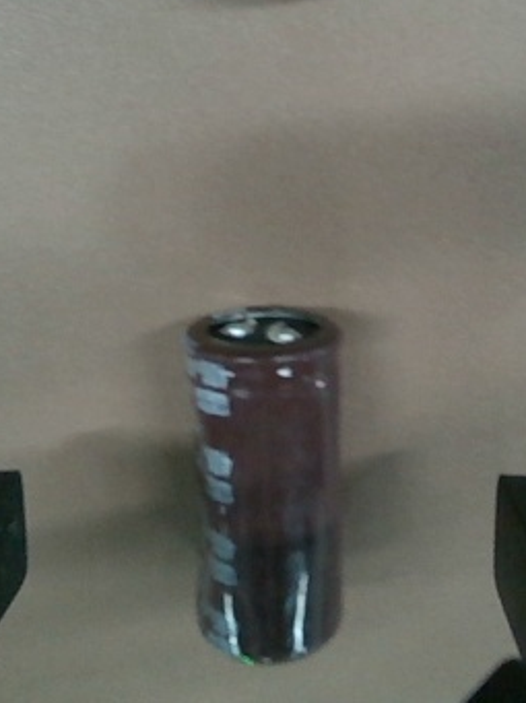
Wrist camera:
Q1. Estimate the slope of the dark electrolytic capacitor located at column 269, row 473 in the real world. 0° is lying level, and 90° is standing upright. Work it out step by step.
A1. Ends: upper column 260, row 306; lower column 279, row 662
Axis, lower to upper (right, down, forward): (-0.05, -0.95, -0.32)
Up: (0.01, 0.33, -0.94)
Result: 1°.

